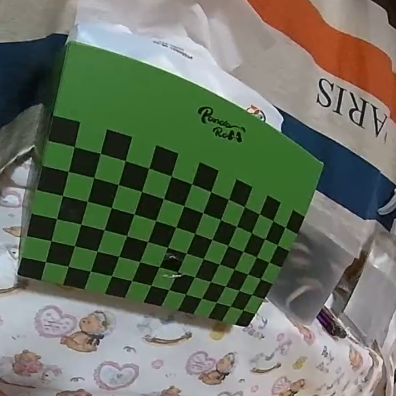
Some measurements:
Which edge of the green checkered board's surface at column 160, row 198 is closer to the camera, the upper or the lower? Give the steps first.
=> Normal (right, down, forward): (0.42, 0.30, -0.86)
Result: upper
